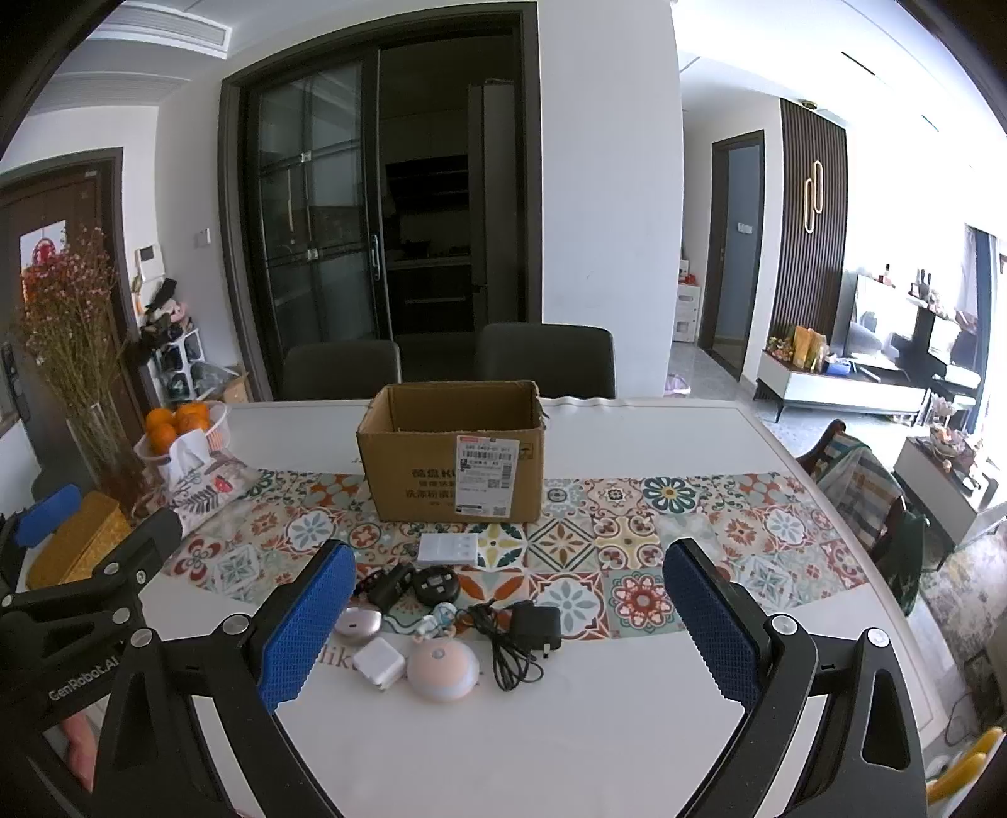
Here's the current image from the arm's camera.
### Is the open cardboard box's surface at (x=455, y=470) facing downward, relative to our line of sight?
yes

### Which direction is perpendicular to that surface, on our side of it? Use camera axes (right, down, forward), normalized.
[-0.01, 0.49, -0.87]

